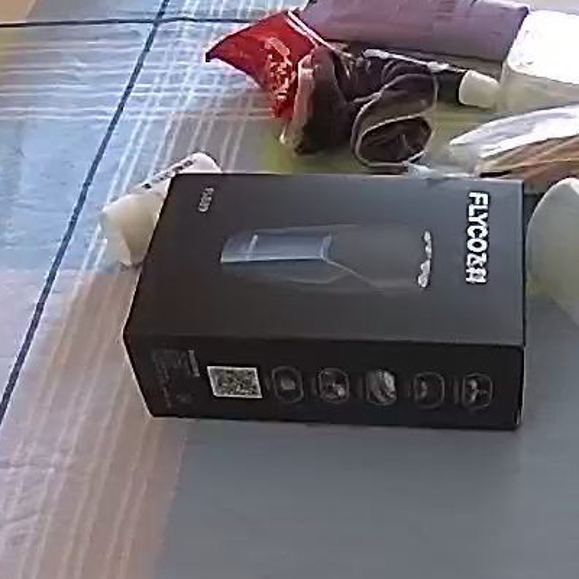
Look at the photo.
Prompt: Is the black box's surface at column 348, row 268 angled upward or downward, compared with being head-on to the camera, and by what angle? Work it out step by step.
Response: Normal (right, down, forward): [-0.10, -0.67, -0.73]
Result: 44 degrees up

